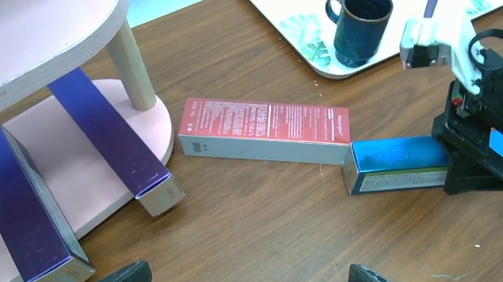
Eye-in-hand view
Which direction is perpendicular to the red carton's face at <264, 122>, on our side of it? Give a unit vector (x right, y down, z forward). (-0.02, -0.60, -0.80)
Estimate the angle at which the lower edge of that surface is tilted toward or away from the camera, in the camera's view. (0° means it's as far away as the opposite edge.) 40 degrees toward.
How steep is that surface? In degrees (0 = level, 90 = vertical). 1 degree.
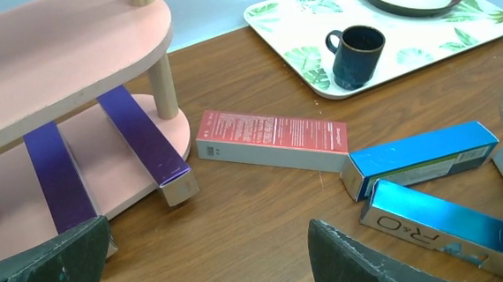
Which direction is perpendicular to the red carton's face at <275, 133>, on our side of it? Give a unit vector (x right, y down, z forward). (0.02, -0.65, -0.76)
